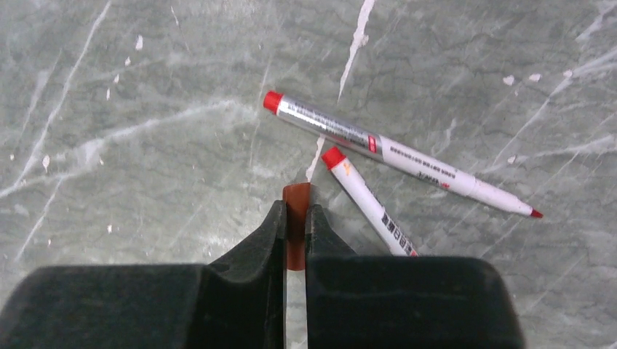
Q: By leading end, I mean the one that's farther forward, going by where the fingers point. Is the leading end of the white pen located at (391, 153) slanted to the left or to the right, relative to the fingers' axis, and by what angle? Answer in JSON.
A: {"direction": "left", "degrees": 70}
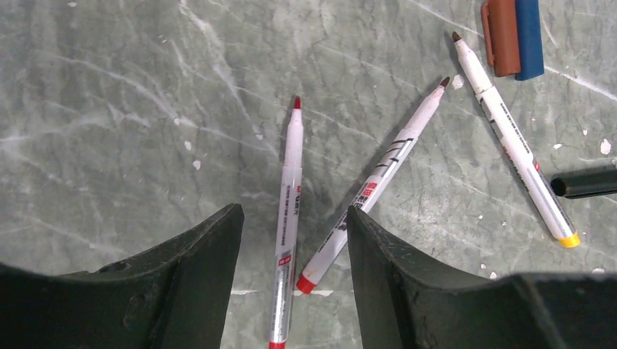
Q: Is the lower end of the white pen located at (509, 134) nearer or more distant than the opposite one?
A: More distant.
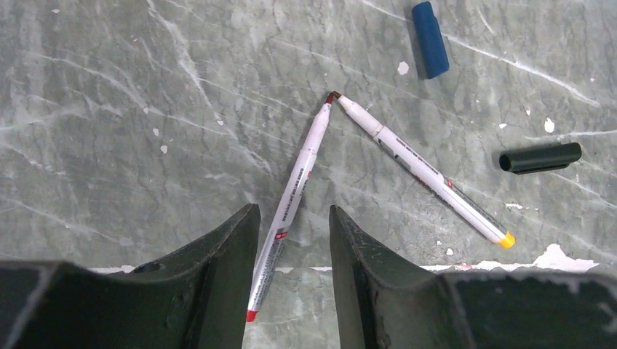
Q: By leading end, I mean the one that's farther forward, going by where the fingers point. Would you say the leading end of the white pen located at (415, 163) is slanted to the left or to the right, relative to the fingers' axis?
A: Left.
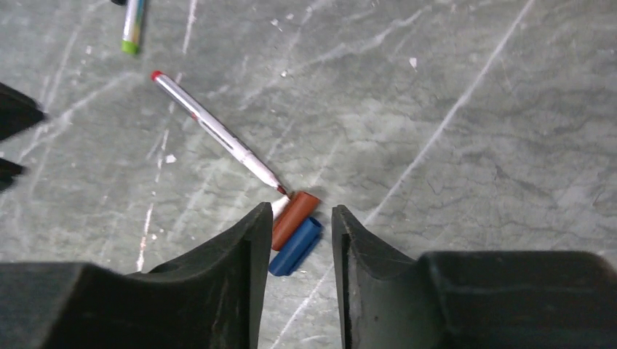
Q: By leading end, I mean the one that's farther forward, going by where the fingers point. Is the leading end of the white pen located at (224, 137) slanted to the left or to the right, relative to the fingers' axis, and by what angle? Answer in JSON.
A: {"direction": "left", "degrees": 48}
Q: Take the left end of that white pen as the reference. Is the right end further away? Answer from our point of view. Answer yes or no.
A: No.
